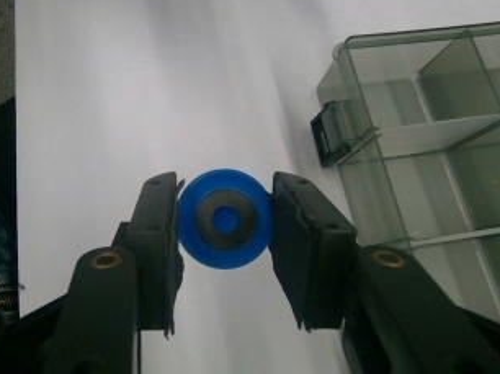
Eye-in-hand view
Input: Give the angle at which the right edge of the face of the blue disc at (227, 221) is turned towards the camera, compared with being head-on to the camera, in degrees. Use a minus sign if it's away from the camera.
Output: -5
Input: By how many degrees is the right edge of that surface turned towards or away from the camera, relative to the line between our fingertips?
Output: towards by 1 degree
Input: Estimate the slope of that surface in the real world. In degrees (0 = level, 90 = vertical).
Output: 22 degrees
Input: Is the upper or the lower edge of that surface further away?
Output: lower
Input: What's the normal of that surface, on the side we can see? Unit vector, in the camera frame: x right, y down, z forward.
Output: (0.15, 0.10, -0.98)
